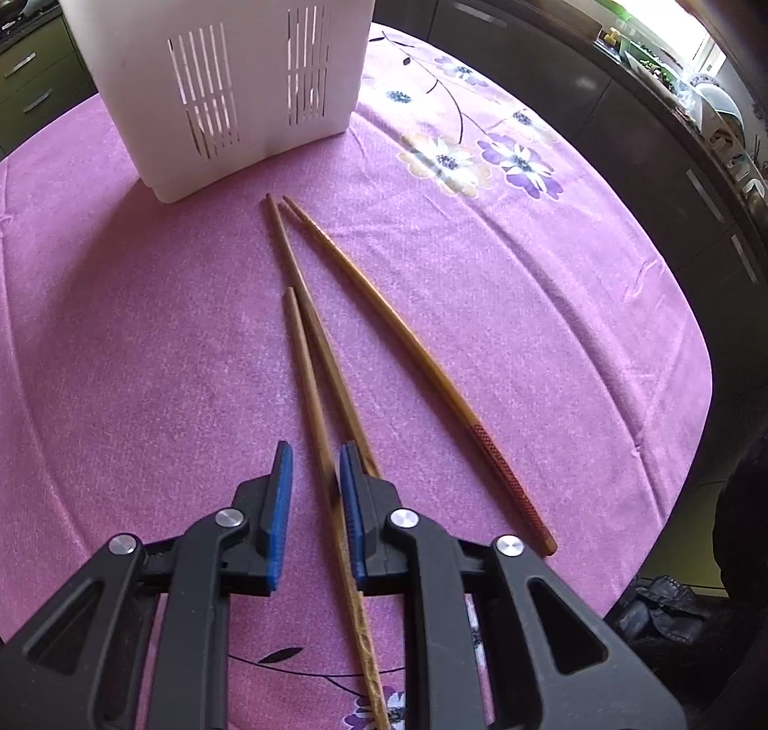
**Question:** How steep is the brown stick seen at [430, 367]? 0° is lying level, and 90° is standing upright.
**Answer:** 1°.

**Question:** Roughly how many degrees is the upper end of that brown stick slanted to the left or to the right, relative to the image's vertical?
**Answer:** Left by 37°.

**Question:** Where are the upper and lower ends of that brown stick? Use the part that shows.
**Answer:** [283, 196] and [553, 553]

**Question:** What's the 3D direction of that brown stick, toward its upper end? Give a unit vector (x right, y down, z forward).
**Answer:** x=-0.61, y=-0.79, z=0.10

